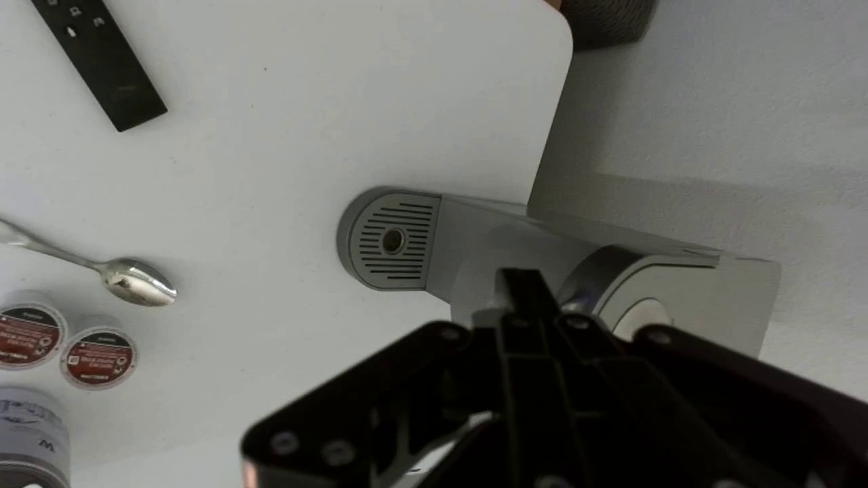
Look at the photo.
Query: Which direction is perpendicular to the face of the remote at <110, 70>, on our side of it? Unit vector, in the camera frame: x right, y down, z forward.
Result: (0.60, 0.23, -0.77)
